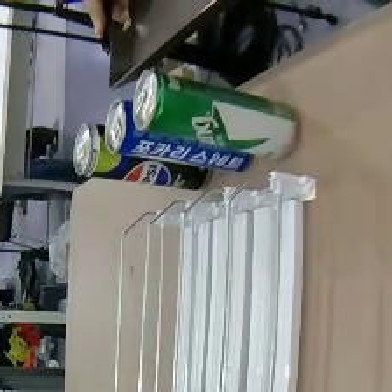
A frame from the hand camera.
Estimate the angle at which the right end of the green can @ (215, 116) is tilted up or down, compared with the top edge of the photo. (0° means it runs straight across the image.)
down by 13°
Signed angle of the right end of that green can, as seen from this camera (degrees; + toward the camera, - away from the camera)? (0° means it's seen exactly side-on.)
-23
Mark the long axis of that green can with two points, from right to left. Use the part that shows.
(296, 137) and (133, 99)
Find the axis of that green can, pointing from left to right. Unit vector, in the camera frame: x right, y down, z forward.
[0.91, 0.15, 0.38]
